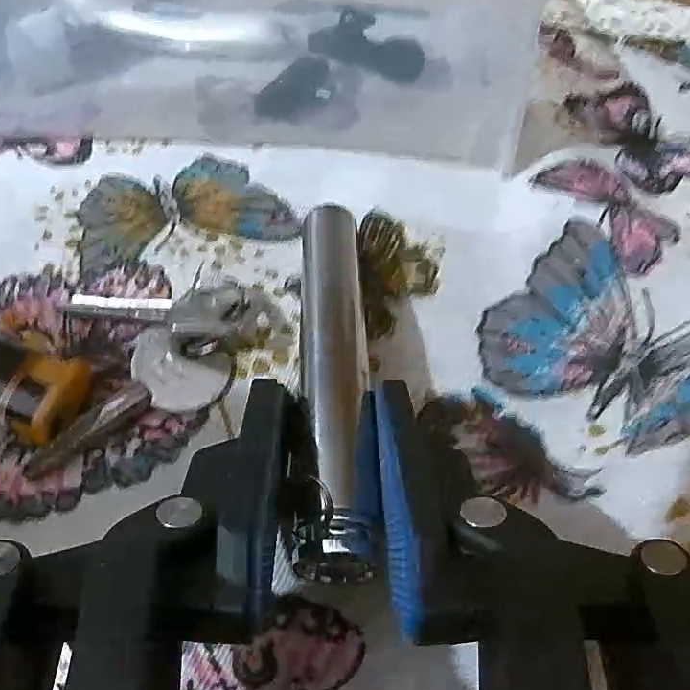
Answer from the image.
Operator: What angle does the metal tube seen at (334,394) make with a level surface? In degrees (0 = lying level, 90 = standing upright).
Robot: 6°
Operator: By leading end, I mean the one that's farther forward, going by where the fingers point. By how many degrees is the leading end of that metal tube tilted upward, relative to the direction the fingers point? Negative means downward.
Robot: 23
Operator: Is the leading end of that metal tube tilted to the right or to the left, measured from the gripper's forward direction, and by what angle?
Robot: 0°
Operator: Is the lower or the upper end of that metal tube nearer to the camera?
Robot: lower
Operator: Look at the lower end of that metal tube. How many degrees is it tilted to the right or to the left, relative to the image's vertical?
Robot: right by 1°
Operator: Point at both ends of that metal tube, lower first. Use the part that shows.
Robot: (338,581) and (330,205)
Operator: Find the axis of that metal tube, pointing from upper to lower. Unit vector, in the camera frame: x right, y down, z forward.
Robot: x=0.03, y=0.73, z=-0.68
